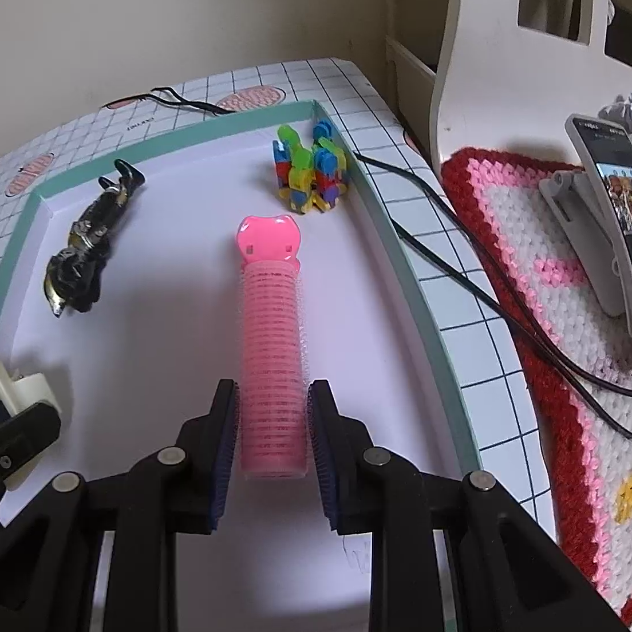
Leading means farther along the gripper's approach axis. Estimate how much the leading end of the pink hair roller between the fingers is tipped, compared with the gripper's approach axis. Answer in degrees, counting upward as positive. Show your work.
Ends: upper <267, 215>; lower <276, 478>
Axis, lower to upper (right, down, forward): x=-0.09, y=-0.89, z=0.46
Fingers: x=-0.13, y=-0.31, z=0.94
Result: 45
